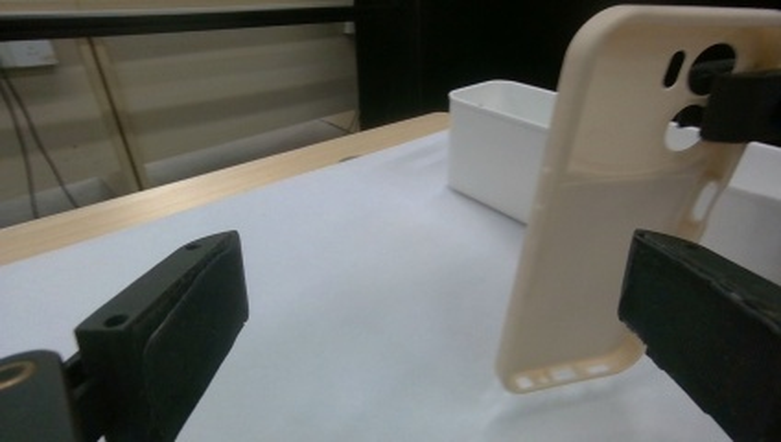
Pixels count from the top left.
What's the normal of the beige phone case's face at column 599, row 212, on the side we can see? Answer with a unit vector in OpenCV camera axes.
[0.27, 0.47, -0.84]
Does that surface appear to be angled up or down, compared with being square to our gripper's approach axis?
Down.
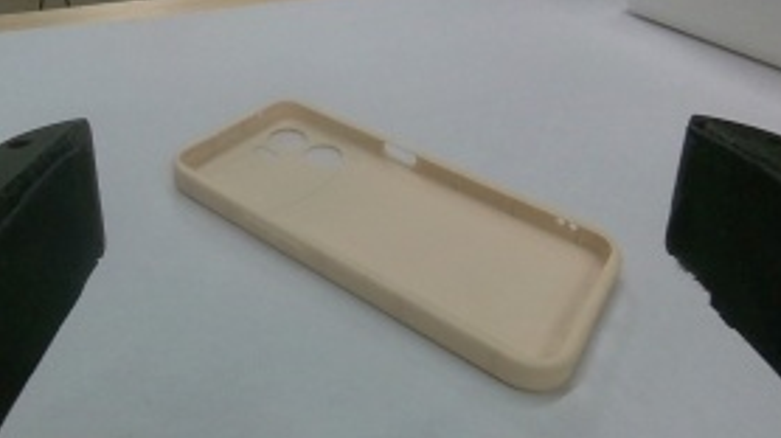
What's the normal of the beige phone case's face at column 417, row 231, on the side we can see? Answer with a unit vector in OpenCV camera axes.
[0.13, -0.78, -0.62]
